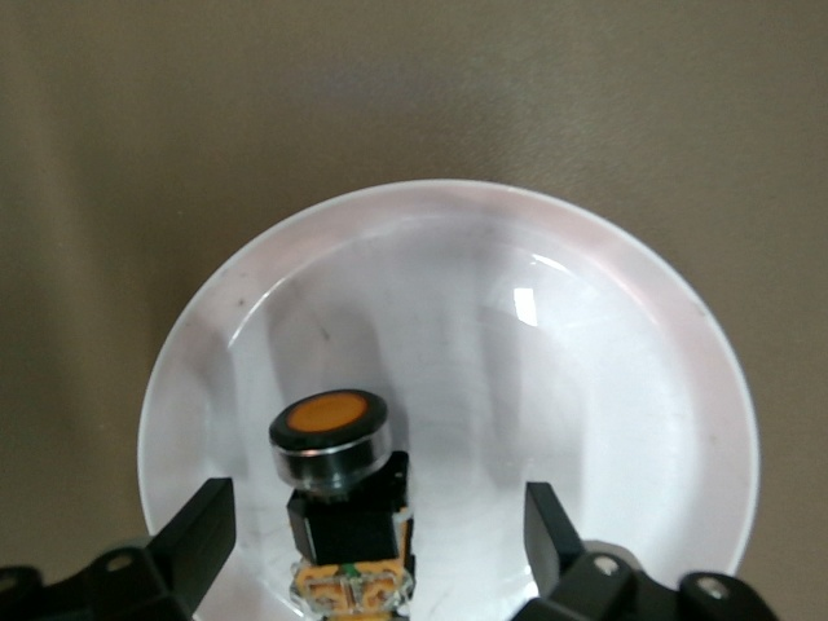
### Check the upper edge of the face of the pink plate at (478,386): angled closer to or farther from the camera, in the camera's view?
closer to the camera

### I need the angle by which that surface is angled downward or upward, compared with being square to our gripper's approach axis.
downward by 7°

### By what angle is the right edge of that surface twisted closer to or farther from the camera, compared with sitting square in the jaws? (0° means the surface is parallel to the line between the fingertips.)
closer to the camera by 3°

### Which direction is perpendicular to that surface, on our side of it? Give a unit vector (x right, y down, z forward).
(-0.05, 0.23, -0.97)

